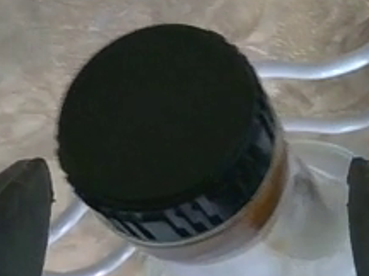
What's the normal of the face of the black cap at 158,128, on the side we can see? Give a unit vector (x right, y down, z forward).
[-0.21, -0.37, -0.91]
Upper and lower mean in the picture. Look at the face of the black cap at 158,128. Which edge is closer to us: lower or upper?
The lower edge
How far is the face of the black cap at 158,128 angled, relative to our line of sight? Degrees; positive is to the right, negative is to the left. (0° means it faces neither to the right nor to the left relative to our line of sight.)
-15
